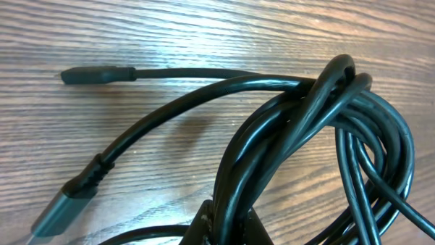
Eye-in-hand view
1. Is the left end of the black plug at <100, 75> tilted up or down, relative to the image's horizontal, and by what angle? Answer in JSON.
{"direction": "down", "degrees": 3}
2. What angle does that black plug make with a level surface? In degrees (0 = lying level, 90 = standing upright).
1°
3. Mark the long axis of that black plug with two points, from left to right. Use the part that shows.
<61, 77> and <135, 73>
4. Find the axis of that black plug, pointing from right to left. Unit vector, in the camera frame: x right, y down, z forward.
(-0.96, 0.12, -0.24)
